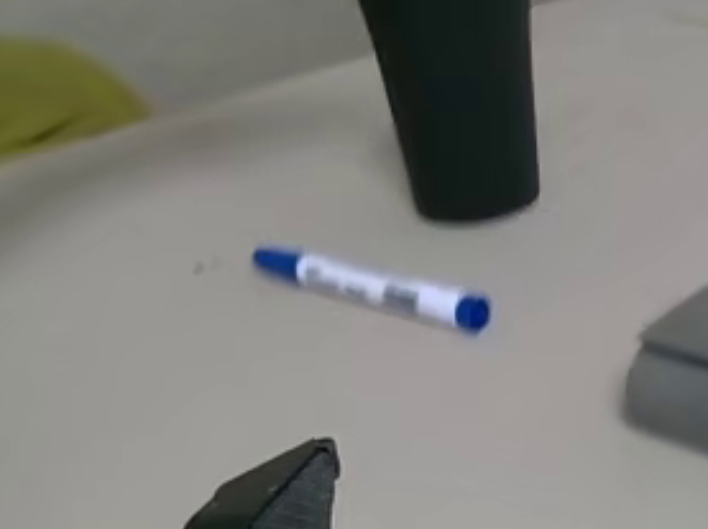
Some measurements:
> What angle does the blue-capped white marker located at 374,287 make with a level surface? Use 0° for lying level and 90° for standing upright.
1 degree
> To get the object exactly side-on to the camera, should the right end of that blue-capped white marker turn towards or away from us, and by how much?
turn it 45 degrees away from us
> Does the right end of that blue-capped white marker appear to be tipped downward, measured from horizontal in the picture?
yep
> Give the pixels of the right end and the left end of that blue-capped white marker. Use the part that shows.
490,318 and 253,256
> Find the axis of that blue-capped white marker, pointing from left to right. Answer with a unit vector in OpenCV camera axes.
x=0.68, y=0.16, z=-0.72
